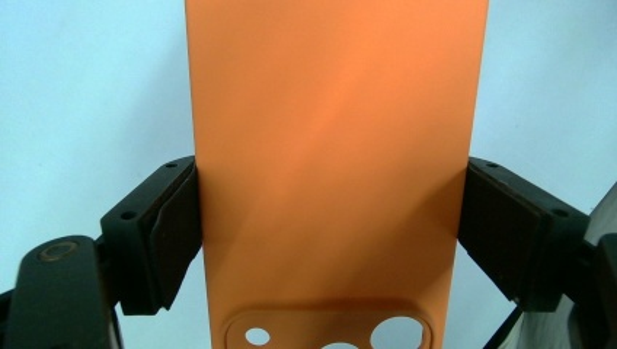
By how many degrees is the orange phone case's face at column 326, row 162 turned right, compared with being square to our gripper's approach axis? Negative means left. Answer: 1
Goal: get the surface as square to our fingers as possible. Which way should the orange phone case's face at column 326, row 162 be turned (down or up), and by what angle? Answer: turn it 4 deg down
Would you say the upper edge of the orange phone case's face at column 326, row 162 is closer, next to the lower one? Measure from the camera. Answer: yes
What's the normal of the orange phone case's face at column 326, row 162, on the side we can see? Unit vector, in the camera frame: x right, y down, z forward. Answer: x=0.02, y=0.24, z=-0.97
